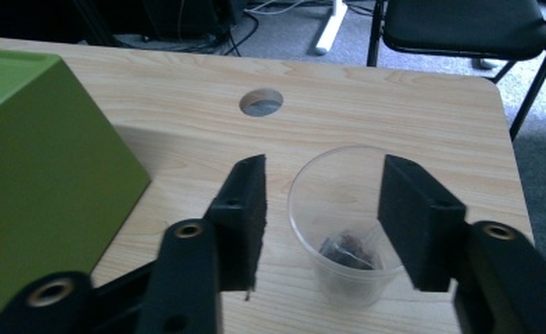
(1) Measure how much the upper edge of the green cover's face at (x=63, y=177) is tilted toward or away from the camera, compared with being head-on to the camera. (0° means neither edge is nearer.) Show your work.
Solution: Normal (right, down, forward): x=0.95, y=0.14, z=-0.28
Result: 11° toward
